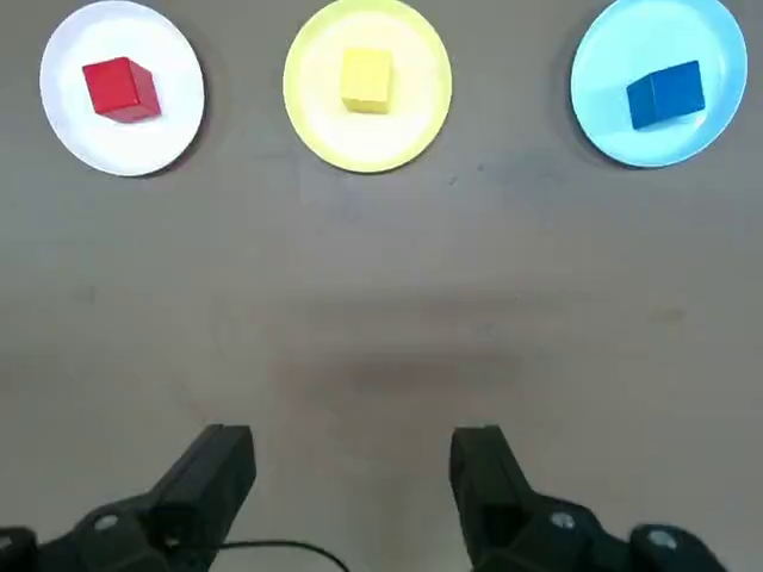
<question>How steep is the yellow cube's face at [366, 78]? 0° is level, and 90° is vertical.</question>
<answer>2°.</answer>
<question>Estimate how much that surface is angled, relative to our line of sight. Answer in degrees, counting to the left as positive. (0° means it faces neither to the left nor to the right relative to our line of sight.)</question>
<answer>4</answer>
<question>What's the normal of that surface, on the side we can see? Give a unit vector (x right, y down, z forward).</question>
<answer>(-0.03, 0.19, -0.98)</answer>
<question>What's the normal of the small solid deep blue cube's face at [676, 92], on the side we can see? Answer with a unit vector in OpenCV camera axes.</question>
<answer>(-0.12, 0.18, -0.98)</answer>
